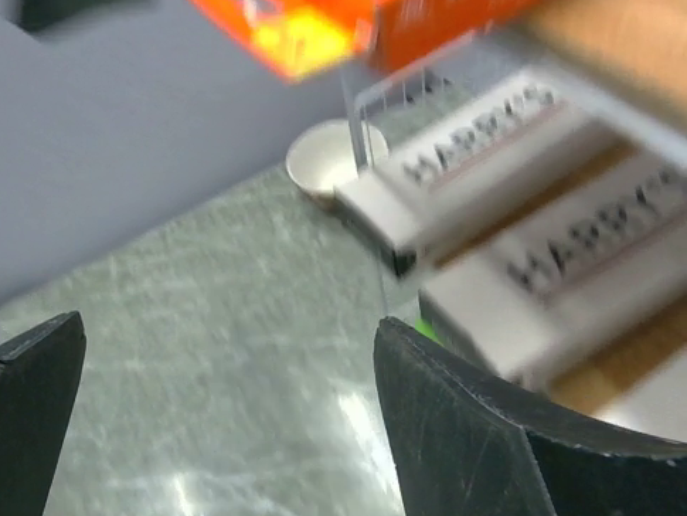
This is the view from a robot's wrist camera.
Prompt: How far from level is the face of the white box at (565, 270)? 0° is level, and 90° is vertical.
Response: 1 deg

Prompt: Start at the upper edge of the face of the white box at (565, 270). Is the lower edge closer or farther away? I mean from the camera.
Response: closer

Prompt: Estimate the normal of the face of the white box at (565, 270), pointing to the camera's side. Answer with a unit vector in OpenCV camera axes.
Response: x=-0.15, y=-0.60, z=-0.78

